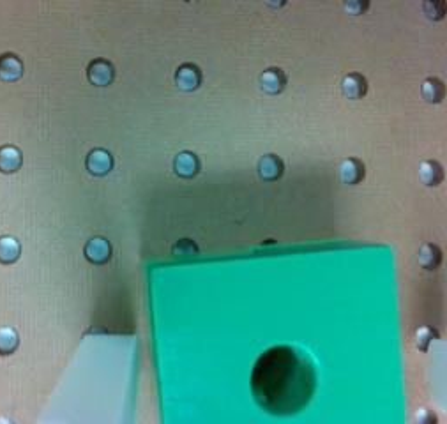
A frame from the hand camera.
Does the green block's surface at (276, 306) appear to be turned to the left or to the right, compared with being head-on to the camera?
Right

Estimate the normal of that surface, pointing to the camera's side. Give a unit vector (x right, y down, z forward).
x=0.23, y=0.00, z=-0.97

